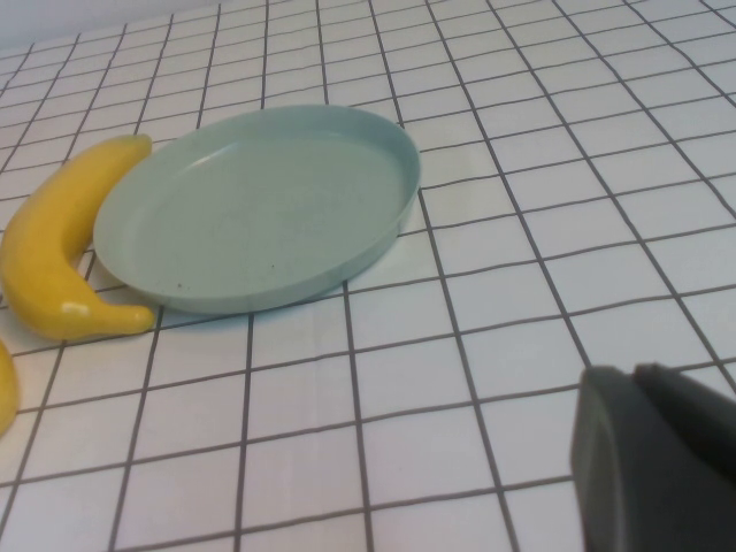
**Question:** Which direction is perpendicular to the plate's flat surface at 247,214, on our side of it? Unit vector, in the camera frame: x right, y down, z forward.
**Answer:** (-0.15, -0.75, -0.64)

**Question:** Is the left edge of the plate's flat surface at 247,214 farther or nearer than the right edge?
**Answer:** farther

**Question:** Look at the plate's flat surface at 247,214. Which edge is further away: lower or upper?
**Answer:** the upper edge

